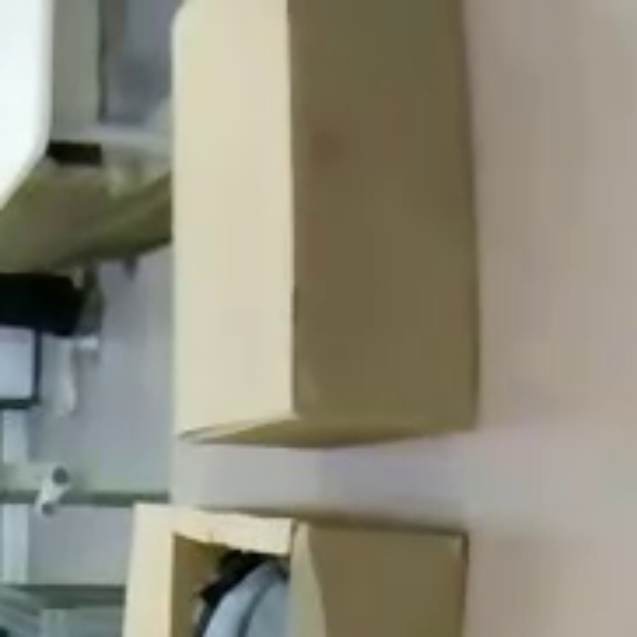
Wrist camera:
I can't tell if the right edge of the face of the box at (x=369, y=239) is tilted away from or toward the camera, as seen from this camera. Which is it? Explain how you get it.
Normal (right, down, forward): x=0.36, y=-0.15, z=-0.92
Result: Away from the camera
